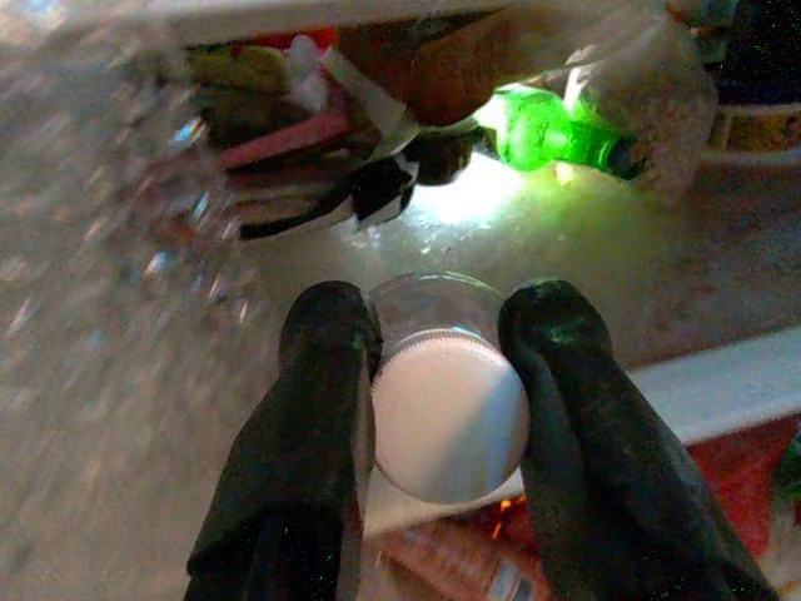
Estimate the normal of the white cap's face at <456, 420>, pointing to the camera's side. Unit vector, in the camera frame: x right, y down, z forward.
x=-0.05, y=0.00, z=-1.00
